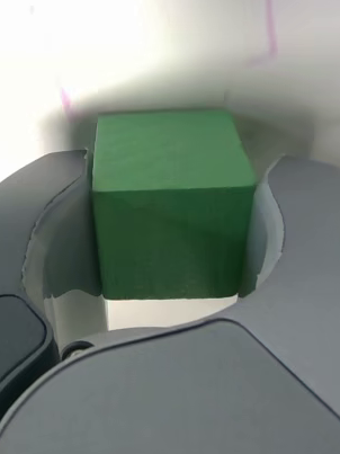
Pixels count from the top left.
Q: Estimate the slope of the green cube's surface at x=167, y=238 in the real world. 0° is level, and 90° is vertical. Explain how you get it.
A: Normal (right, down, forward): x=0.06, y=0.61, z=-0.79
Up: x=0.03, y=0.67, z=-0.74
Result: 5°
